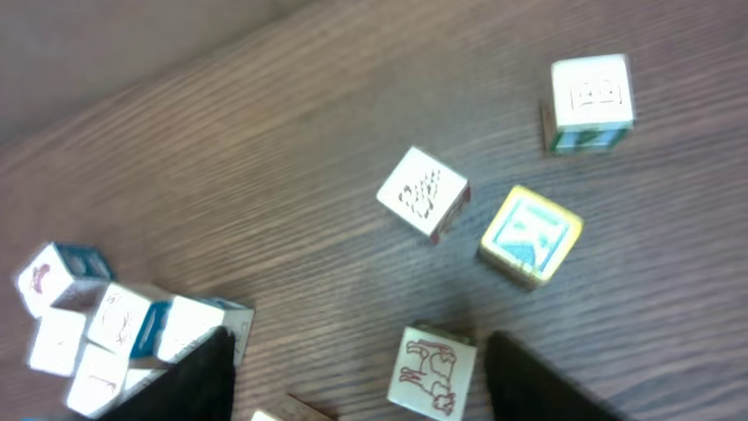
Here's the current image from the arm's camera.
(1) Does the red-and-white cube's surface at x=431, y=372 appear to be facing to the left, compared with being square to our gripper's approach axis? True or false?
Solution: true
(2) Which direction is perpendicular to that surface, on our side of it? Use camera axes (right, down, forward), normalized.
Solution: x=-0.25, y=-0.24, z=-0.94
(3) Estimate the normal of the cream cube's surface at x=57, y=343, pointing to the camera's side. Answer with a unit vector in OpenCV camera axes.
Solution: x=-0.23, y=-0.23, z=-0.95
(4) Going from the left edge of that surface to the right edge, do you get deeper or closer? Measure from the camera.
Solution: closer
